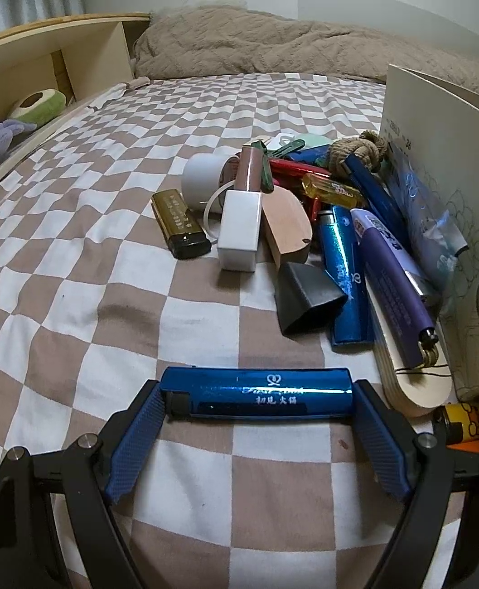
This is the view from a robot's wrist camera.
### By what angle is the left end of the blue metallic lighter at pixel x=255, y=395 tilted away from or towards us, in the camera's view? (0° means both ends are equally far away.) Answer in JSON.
{"direction": "away", "degrees": 1}

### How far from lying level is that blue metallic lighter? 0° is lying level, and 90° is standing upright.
2°

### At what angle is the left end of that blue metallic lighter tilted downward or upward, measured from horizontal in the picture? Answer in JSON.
{"direction": "up", "degrees": 2}

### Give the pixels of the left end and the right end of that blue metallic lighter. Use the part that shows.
x=159, y=388 and x=352, y=395

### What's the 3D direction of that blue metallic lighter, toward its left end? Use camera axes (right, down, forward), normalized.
x=-1.00, y=-0.03, z=0.09

